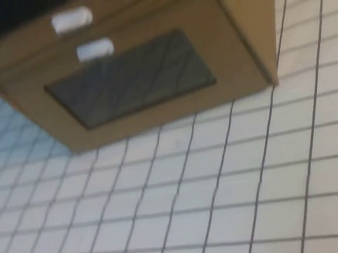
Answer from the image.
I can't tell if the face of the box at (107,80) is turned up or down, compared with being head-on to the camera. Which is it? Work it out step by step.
Normal (right, down, forward): [-0.15, 0.74, -0.66]
Result: Down
